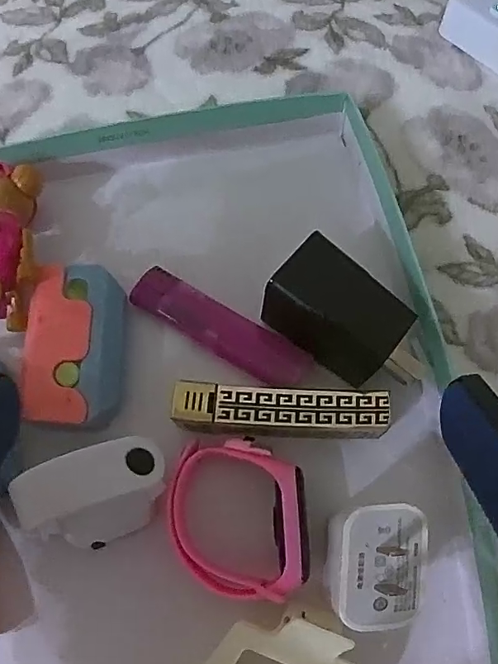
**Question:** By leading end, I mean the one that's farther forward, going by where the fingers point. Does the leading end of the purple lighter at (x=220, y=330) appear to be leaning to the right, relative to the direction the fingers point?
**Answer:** No.

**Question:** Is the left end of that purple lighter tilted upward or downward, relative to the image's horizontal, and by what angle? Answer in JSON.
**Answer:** {"direction": "up", "degrees": 31}

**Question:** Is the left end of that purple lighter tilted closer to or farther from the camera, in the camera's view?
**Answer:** Farther.

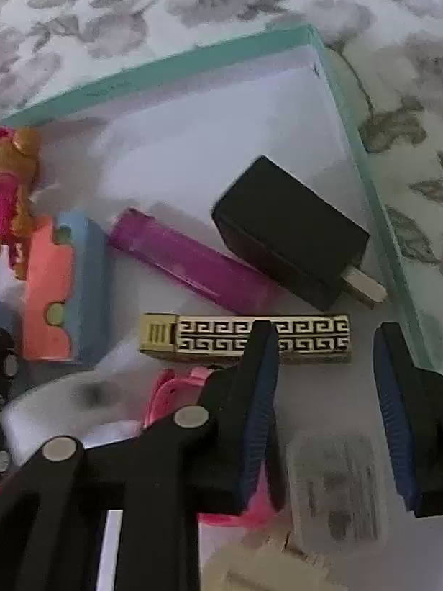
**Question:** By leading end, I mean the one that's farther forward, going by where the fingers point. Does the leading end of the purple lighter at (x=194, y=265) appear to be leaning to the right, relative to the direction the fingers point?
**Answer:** No.

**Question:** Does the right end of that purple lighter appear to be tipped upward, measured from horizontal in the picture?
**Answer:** No.

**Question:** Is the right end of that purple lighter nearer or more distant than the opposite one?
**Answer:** Nearer.

